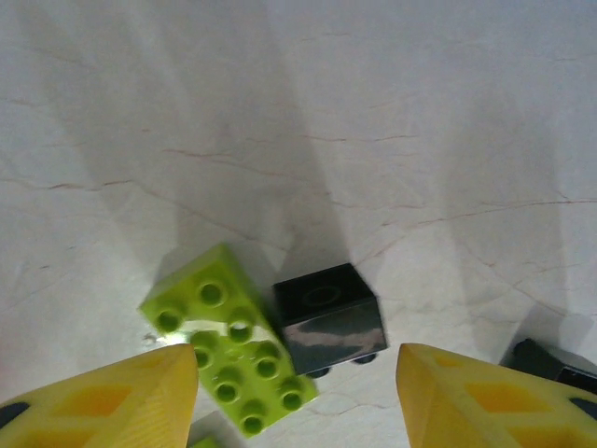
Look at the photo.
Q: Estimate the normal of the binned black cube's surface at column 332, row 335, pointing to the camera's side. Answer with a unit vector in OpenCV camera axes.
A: [0.13, 0.23, -0.97]
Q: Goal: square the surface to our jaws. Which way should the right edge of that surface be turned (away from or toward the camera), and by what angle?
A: Turn it toward the camera by 7 degrees
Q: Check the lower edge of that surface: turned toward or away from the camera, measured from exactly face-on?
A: Away from the camera
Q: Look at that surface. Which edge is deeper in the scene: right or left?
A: The right edge
